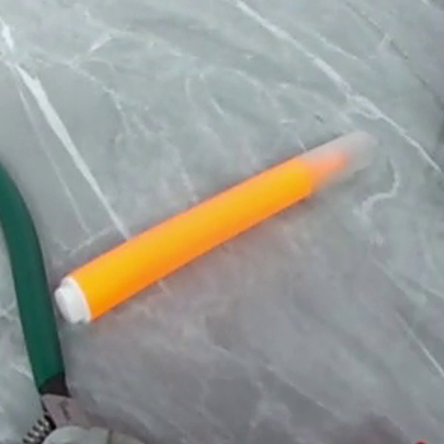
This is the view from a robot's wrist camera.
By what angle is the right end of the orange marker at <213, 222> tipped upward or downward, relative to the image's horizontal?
up by 28°
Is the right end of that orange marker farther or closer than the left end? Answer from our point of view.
farther
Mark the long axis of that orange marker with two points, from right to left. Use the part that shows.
<373, 143> and <60, 312>
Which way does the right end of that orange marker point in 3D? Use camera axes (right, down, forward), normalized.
(0.76, -0.40, 0.51)
